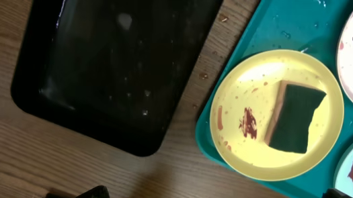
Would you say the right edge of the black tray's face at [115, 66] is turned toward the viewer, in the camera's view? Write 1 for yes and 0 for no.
1

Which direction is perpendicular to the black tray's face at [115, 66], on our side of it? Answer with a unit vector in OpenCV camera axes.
(-0.11, 0.15, -0.98)

